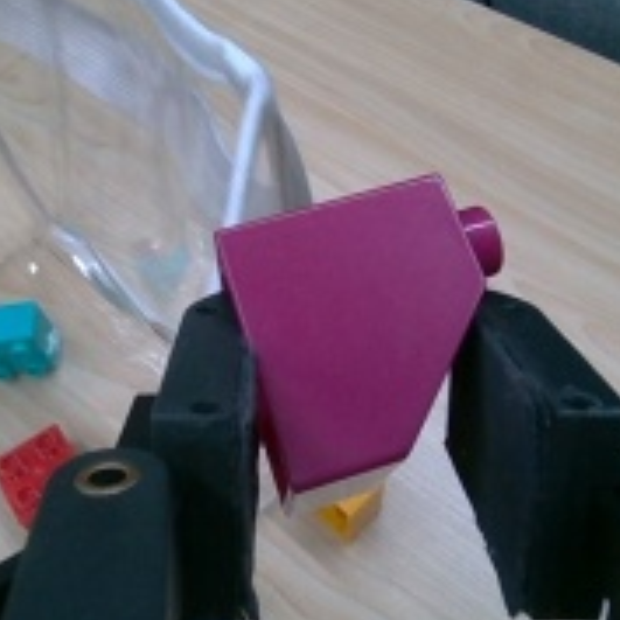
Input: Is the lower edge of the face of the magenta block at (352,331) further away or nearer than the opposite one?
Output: Nearer.
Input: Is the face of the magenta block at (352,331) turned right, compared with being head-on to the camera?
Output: Yes.
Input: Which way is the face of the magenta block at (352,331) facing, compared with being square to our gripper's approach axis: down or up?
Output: Up.
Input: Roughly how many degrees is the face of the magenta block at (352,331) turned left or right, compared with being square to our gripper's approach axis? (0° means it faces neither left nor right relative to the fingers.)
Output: 4° right.
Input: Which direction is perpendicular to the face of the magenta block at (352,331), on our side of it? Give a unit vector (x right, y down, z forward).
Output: (0.09, -0.23, -0.97)
